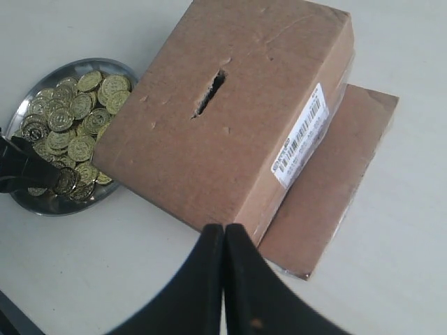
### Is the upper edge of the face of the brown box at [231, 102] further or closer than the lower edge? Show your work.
Normal (right, down, forward): (-0.25, -0.31, -0.92)
Result: further

